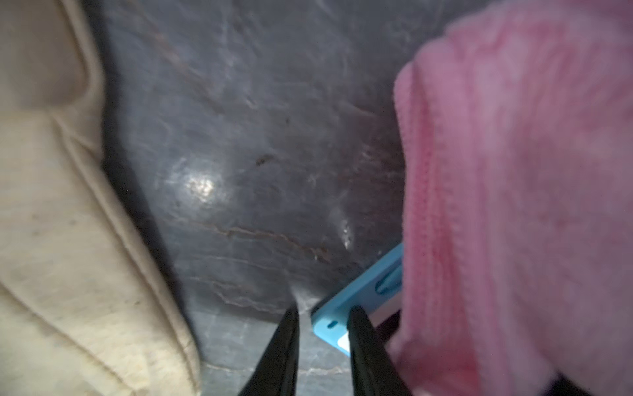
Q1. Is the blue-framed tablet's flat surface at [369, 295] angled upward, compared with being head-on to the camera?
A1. no

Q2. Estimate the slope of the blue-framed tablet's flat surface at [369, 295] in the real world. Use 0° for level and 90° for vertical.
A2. 10°

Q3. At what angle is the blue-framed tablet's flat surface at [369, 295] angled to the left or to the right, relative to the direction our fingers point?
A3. to the right by 3°

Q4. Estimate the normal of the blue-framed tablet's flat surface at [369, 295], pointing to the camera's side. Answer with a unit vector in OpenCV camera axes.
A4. (0.04, 0.30, -0.95)

